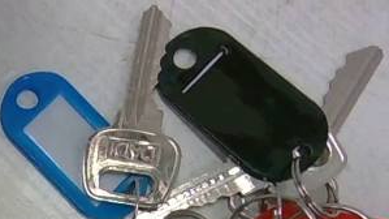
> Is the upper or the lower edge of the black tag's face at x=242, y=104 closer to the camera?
The lower edge.
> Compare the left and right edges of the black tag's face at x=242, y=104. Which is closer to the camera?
The left edge.
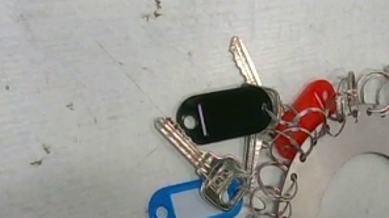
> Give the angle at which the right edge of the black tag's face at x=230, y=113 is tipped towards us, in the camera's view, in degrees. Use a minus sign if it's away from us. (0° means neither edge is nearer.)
-27
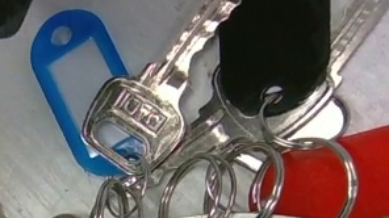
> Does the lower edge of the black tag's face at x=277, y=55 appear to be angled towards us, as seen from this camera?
Yep.
